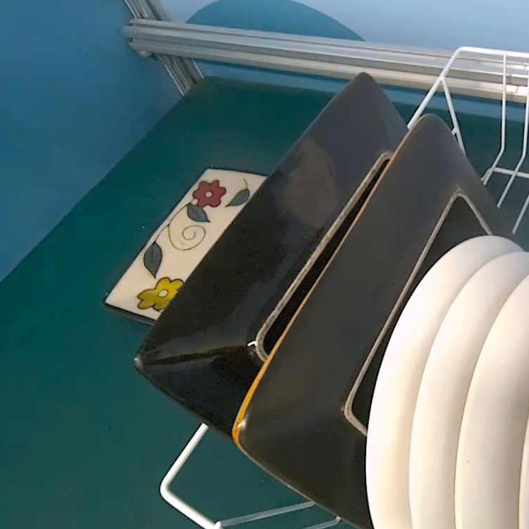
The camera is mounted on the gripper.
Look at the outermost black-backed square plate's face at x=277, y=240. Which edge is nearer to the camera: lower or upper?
Lower.
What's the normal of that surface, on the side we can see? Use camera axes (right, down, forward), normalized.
x=0.21, y=-0.25, z=-0.94
